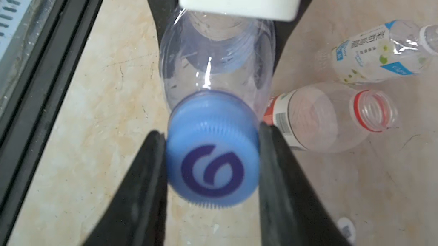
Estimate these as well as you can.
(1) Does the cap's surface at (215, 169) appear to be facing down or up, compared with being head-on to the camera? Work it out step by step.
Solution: Normal (right, down, forward): [0.05, 0.58, -0.81]
Result: down
